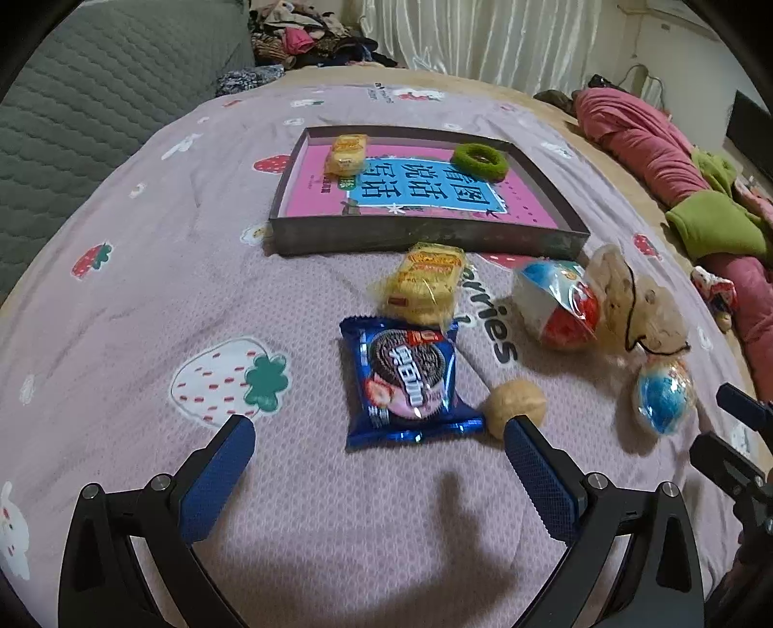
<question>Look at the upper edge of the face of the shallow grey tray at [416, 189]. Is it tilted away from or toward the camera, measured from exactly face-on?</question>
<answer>Away from the camera</answer>
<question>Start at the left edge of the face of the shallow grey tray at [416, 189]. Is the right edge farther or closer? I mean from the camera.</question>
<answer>Farther</answer>
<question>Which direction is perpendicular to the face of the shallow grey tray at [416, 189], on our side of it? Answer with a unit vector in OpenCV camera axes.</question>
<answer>(0.07, -0.59, -0.80)</answer>
